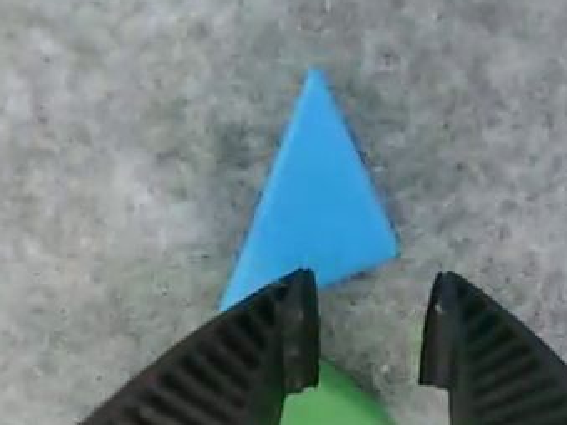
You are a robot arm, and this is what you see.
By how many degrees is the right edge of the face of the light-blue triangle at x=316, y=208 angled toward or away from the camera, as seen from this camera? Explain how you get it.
Normal (right, down, forward): (-0.03, 0.33, -0.94)
Result: 0°.
